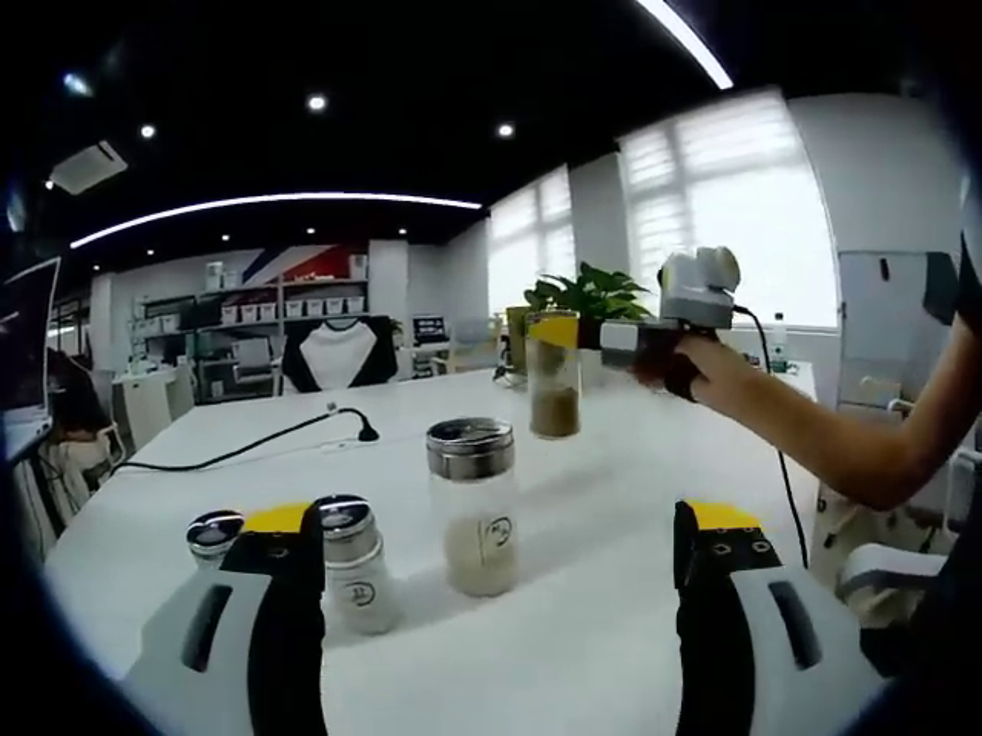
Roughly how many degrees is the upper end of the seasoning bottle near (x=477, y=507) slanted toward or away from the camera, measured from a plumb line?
3° away from the camera
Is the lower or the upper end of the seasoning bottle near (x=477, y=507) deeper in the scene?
the lower end
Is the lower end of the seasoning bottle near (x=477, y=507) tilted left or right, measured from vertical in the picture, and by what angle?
4° right
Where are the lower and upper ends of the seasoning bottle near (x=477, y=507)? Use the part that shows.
(x=484, y=596) and (x=472, y=417)
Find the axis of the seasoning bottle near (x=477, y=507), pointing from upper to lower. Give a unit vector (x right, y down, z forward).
x=0.03, y=1.00, z=0.07
